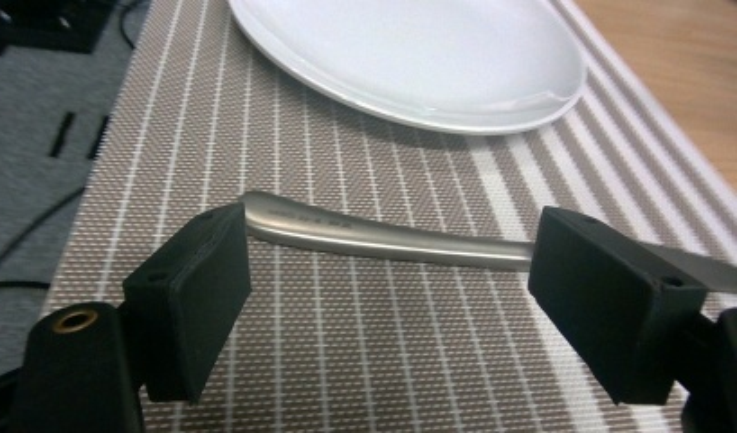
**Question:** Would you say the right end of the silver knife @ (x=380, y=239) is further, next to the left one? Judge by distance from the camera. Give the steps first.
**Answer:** Ends: right (x=530, y=262); left (x=237, y=217)
Axis, left to right (right, down, forward): (0.97, 0.16, 0.21)
Result: yes

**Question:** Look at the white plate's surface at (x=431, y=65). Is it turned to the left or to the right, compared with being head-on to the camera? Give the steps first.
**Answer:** Normal (right, down, forward): (0.20, -0.58, -0.79)
Result: right

